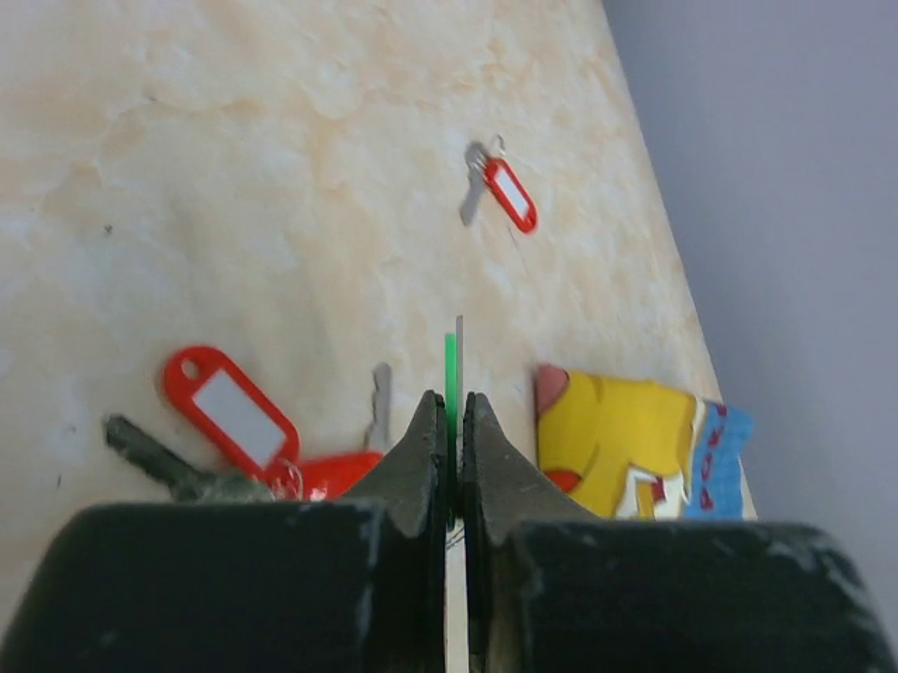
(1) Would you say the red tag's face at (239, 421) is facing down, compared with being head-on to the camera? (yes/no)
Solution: No.
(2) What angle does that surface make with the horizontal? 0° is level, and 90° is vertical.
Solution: 3 degrees.
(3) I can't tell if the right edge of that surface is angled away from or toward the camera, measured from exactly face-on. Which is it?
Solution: Away.
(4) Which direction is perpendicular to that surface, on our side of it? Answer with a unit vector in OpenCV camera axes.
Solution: (0.73, -0.24, -0.64)
